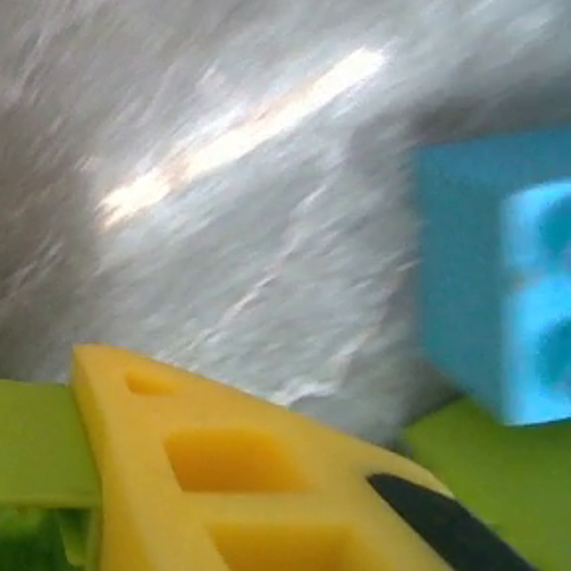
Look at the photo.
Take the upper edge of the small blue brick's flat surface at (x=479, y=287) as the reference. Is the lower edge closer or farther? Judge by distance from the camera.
Farther
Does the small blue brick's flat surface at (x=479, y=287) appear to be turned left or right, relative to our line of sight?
Left
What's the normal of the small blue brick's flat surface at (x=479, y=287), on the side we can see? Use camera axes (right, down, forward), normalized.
[-0.91, 0.19, -0.37]
